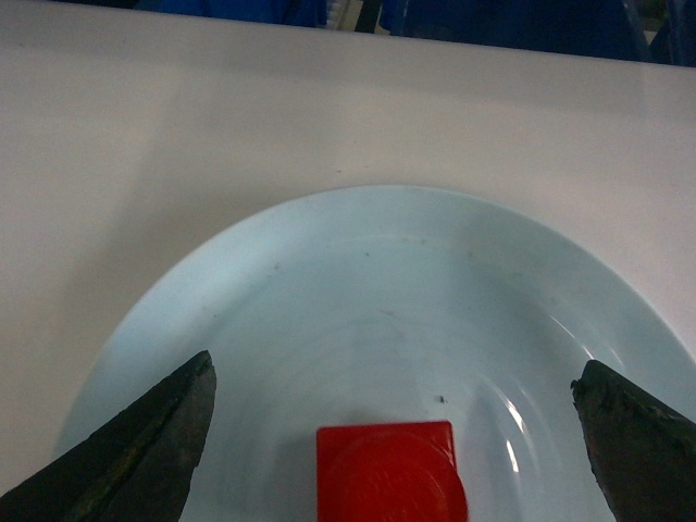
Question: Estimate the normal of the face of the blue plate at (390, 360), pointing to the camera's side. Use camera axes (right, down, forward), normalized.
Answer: (-0.01, -0.38, -0.93)

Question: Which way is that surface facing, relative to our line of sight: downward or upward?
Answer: up

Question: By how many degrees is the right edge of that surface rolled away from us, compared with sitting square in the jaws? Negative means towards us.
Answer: 1

